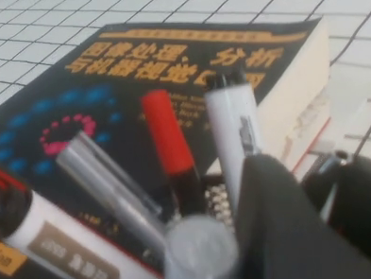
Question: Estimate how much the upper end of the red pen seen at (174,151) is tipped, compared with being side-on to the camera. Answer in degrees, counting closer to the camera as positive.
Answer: 16

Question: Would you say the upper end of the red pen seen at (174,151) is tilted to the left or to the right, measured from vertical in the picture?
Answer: Left.

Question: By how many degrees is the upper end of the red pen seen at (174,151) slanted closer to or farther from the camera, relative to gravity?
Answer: 20 deg farther.

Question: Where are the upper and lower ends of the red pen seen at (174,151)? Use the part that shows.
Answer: (151,91) and (198,214)

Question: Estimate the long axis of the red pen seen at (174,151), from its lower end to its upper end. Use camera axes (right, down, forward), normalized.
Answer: (-0.33, -0.91, -0.25)

